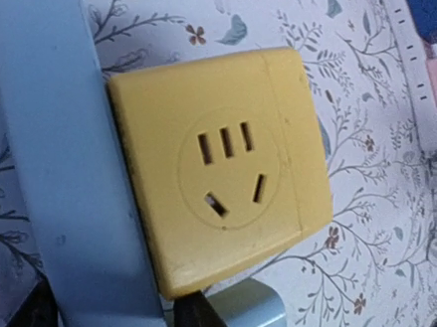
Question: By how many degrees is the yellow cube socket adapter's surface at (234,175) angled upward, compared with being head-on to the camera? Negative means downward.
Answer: -2

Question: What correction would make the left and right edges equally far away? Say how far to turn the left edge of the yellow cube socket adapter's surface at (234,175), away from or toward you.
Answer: turn it away from me by 31°

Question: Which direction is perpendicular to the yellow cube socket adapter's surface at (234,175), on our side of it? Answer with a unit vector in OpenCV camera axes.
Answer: (0.48, 0.00, -0.88)

